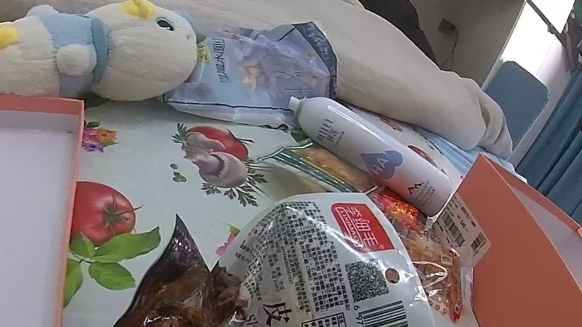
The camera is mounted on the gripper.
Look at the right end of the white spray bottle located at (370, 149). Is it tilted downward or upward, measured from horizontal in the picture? down
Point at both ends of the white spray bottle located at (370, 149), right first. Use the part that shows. (445, 204) and (290, 100)
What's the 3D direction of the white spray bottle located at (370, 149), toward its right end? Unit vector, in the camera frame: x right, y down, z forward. (0.85, 0.51, -0.08)
